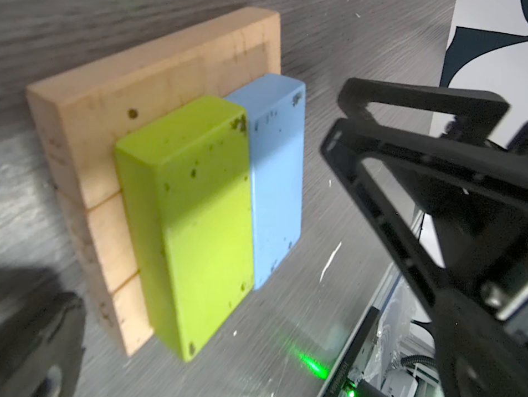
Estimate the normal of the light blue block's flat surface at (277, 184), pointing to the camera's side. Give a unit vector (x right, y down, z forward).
(0.80, 0.36, -0.48)
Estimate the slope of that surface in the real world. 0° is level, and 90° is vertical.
1°
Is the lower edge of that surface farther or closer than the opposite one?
farther
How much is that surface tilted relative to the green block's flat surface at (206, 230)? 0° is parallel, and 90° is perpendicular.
3°
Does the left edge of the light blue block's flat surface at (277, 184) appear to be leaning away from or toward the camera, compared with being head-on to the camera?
toward the camera
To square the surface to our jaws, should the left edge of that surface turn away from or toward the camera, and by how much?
turn it 51° away from the camera
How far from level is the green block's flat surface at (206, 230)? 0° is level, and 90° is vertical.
3°
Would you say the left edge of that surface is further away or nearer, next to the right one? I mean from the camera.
nearer
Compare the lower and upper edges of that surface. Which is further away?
the lower edge
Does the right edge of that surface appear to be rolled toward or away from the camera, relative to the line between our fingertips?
away from the camera
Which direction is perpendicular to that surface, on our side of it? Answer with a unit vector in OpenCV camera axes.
(0.77, 0.38, -0.51)
